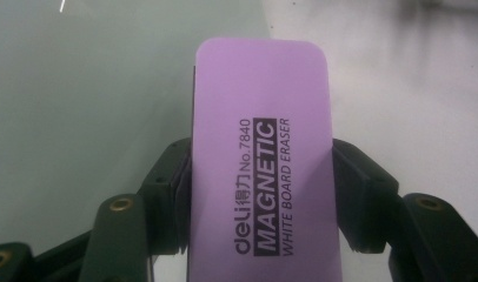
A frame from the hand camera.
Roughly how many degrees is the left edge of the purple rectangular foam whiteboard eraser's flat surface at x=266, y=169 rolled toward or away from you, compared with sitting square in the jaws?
5 degrees toward
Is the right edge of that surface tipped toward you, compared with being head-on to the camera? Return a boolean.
false
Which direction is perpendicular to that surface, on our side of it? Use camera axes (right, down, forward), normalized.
[0.10, -0.19, -0.98]
